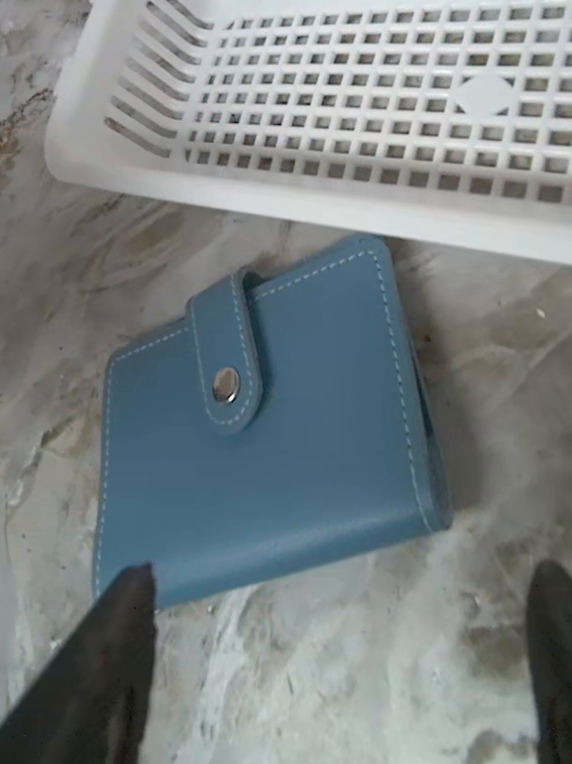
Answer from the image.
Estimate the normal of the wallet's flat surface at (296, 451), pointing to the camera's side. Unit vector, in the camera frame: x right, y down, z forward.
[-0.53, -0.21, -0.82]
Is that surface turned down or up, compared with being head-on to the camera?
Up
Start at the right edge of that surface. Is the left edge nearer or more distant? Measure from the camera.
More distant
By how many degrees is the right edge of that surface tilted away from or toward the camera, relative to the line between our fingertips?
Toward by 28°
